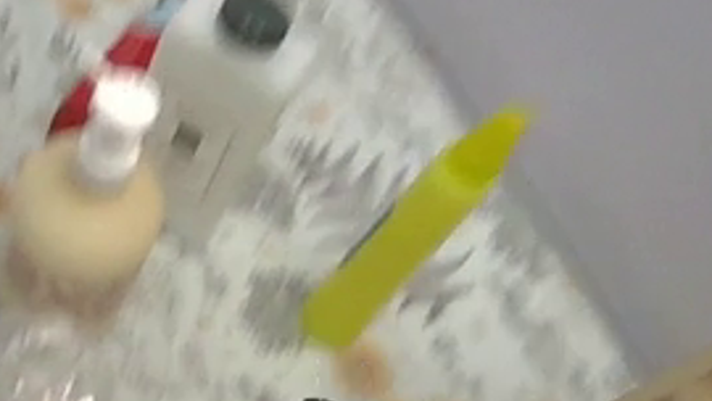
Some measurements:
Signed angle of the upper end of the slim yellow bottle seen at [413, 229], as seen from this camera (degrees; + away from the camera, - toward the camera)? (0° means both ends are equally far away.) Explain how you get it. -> Ends: upper [519, 109]; lower [313, 342]
Axis, lower to upper (right, down, forward): (0.43, -0.57, -0.70)
Result: -45
